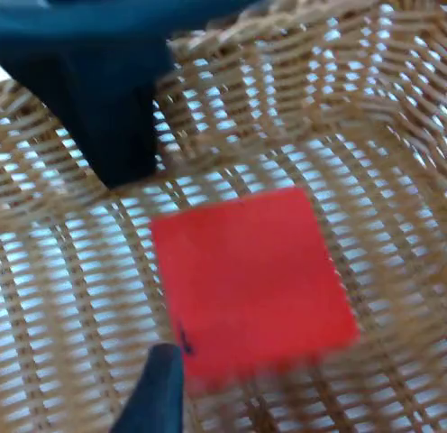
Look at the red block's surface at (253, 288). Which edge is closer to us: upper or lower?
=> Lower.
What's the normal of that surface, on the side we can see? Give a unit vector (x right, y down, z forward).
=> x=0.05, y=-0.38, z=-0.93
